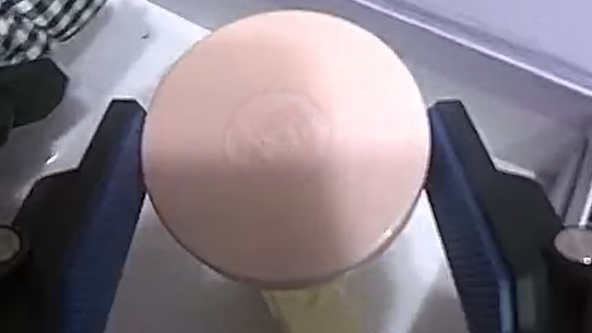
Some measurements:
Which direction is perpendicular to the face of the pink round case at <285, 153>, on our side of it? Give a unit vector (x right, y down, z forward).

[-0.12, -0.25, -0.96]

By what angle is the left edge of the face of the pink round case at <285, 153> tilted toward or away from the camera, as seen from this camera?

8 degrees away from the camera

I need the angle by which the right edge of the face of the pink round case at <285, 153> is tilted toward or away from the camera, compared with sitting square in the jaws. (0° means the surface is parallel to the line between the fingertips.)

8 degrees toward the camera

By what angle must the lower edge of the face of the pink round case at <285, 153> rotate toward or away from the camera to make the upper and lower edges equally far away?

Turn it 16 degrees away from the camera

